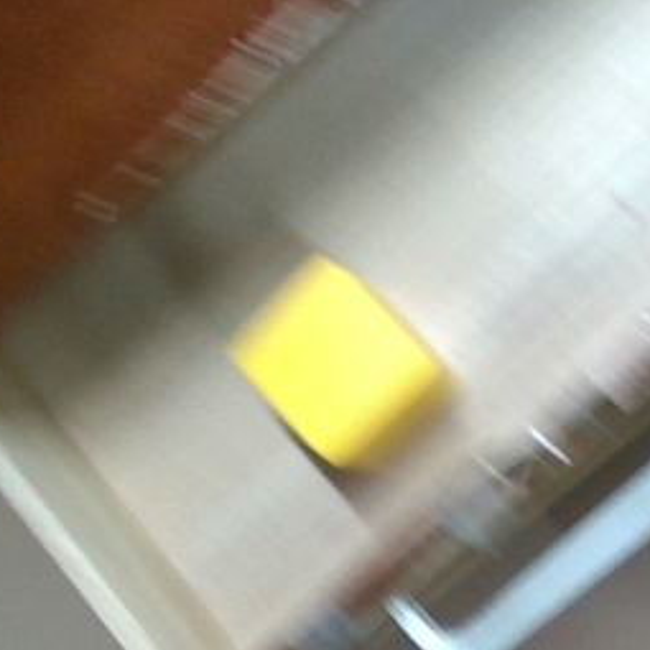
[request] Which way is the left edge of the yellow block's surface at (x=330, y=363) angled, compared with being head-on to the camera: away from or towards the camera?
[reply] Away from the camera
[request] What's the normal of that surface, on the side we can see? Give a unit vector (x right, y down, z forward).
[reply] x=-0.32, y=-0.17, z=-0.93
